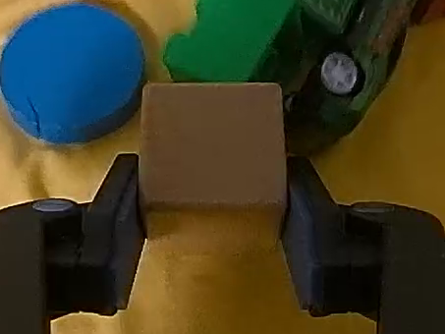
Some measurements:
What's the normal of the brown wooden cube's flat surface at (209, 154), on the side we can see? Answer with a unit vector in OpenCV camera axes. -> [0.00, -0.44, -0.90]
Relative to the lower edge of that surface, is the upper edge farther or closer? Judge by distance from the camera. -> Farther
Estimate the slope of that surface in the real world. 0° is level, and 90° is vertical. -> 5 deg
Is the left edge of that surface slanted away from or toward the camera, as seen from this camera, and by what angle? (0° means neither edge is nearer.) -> Away from the camera by 1 deg
